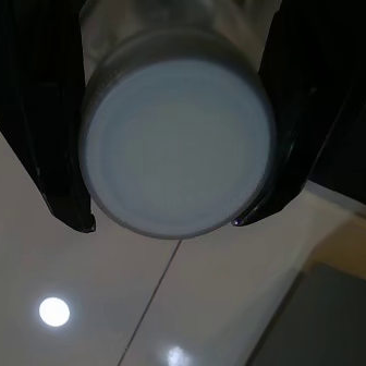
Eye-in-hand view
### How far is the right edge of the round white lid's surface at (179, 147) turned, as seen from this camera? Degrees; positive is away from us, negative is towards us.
6

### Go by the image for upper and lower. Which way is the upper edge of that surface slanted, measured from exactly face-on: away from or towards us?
towards

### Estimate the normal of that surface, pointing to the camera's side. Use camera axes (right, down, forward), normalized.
[0.11, 0.45, -0.89]

